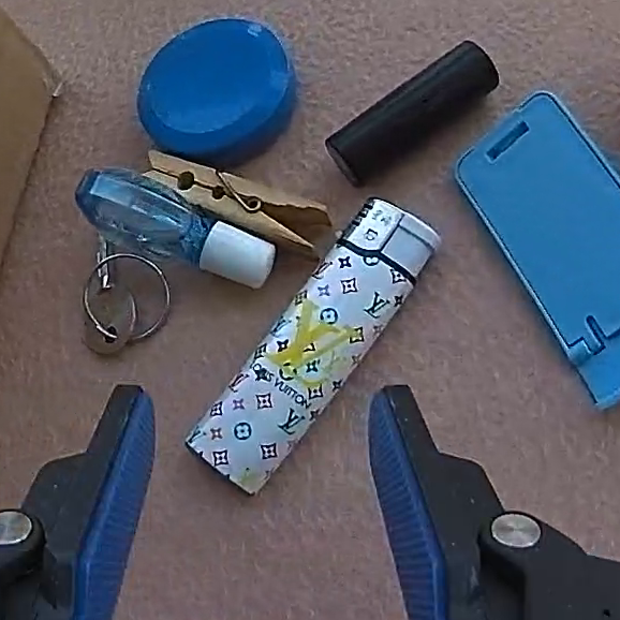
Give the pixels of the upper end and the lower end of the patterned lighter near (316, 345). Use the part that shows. (411, 213) and (217, 473)
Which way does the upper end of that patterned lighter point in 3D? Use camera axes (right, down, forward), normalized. x=0.59, y=-0.80, z=0.10
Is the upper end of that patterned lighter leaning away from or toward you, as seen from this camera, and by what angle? 4° away from me
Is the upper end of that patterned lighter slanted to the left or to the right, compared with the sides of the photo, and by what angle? 37° to the right
